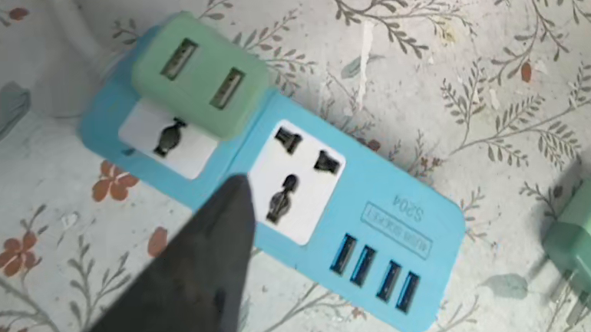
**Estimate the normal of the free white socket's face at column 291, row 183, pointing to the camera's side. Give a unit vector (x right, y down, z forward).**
x=0.14, y=0.04, z=-0.99

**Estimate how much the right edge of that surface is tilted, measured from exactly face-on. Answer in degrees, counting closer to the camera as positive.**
-8

